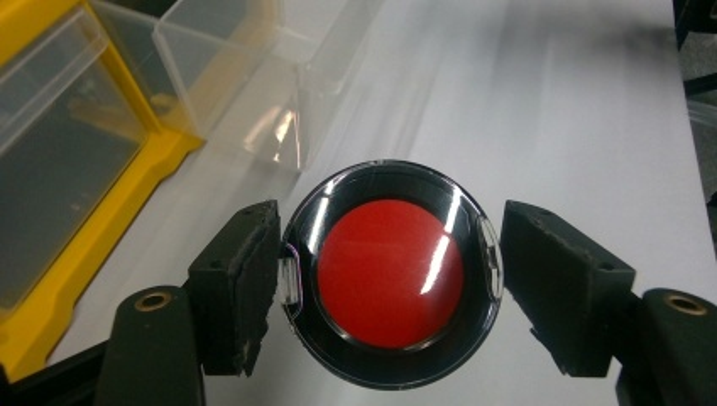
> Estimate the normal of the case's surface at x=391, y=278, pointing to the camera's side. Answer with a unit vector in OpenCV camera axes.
[0.02, -0.22, -0.98]
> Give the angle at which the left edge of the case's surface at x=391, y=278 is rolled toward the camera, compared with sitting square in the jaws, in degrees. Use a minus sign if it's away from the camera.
1
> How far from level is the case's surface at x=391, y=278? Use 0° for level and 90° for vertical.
16 degrees
